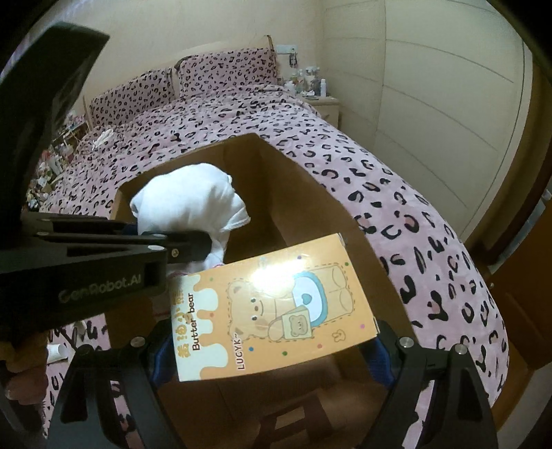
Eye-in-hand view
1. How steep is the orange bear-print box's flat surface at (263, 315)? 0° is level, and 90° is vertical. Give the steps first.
Normal (right, down, forward): x=-0.08, y=-0.52, z=-0.85
Up: x=-0.05, y=-0.68, z=-0.73
Result: 12 degrees
